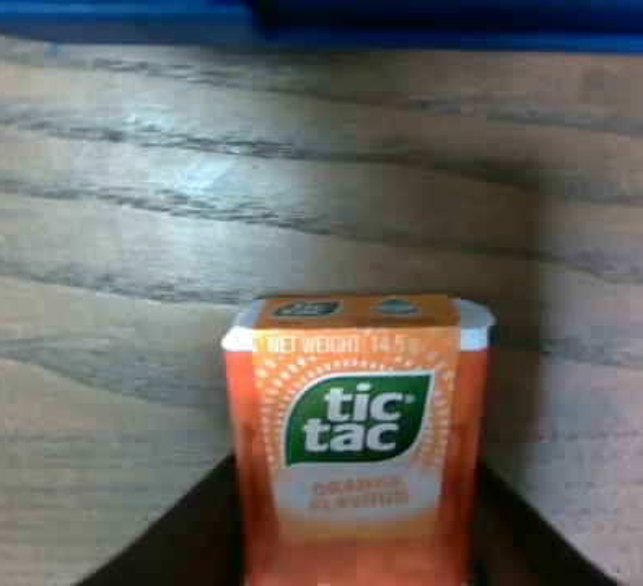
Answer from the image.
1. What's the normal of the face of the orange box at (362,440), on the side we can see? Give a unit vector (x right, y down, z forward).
x=-0.06, y=0.21, z=-0.98
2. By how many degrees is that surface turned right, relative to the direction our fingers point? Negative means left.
3
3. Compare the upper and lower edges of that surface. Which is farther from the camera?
lower
